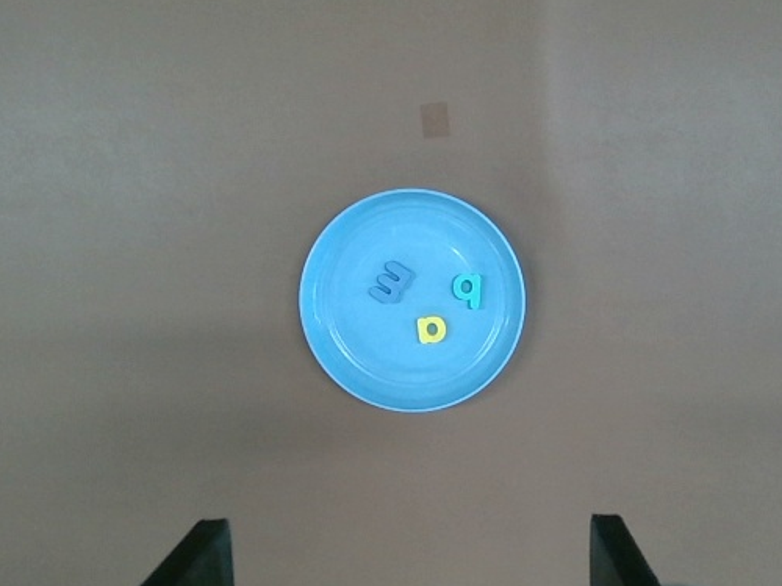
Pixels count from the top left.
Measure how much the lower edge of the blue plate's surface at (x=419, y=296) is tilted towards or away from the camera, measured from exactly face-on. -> 7 degrees away
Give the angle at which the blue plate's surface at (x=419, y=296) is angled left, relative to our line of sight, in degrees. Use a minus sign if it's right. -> 3
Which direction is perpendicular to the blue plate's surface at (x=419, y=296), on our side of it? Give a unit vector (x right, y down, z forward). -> x=-0.10, y=0.11, z=-0.99
